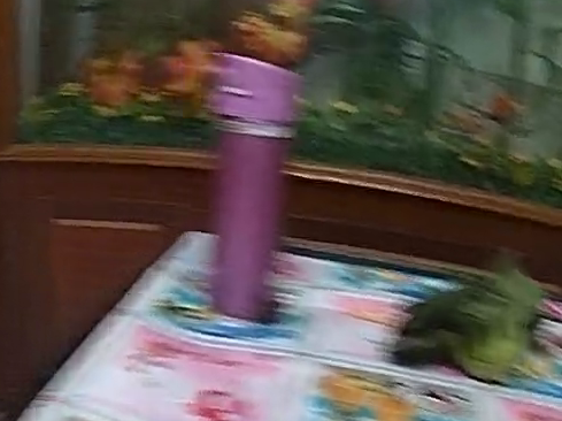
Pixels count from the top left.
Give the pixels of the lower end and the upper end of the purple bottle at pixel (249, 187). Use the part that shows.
(242, 320) and (255, 54)

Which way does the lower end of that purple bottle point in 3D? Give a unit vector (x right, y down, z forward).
(-0.07, 0.97, 0.25)

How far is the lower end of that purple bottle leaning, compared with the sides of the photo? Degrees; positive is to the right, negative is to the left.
-3

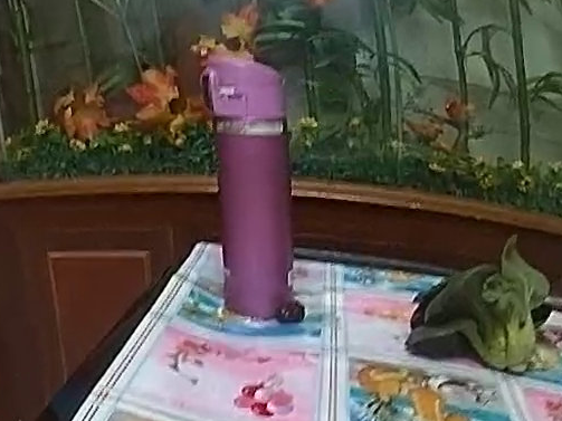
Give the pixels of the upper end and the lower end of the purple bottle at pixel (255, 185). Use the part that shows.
(240, 52) and (262, 320)

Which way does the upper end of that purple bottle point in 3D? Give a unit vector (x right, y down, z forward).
(-0.01, -0.98, -0.21)

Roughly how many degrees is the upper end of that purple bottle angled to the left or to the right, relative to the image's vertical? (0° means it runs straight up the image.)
5 degrees to the left

